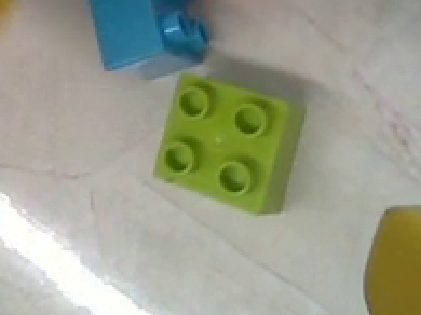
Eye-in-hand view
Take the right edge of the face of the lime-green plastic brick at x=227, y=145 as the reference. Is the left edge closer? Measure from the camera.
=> no
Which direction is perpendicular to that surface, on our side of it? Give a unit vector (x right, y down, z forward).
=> x=-0.33, y=-0.04, z=-0.94
